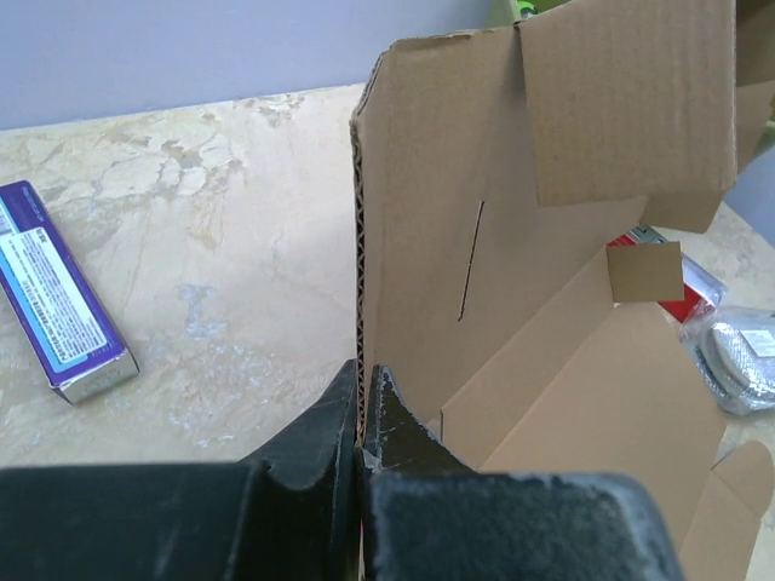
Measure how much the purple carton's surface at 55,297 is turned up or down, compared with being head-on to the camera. 33 deg up.
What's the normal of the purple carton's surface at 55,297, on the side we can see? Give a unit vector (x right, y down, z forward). x=0.24, y=-0.53, z=-0.81
